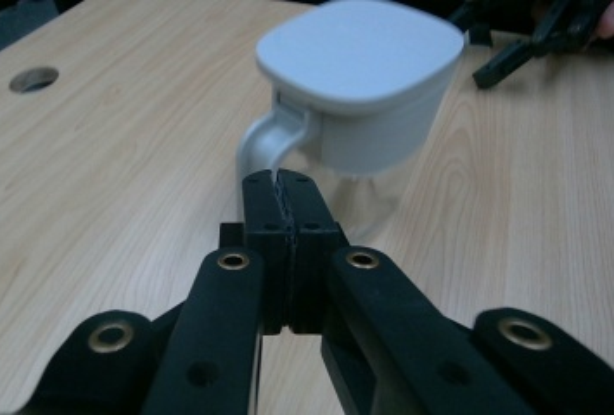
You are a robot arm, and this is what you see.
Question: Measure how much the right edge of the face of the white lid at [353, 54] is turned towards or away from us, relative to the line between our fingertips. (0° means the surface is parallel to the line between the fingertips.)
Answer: 3 degrees towards

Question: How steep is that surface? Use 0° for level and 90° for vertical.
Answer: 3 degrees

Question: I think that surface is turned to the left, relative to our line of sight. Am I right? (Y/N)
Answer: N

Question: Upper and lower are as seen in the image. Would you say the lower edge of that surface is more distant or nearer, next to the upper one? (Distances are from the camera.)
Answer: Nearer

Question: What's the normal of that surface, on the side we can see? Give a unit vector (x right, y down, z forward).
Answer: [0.07, -0.60, -0.80]

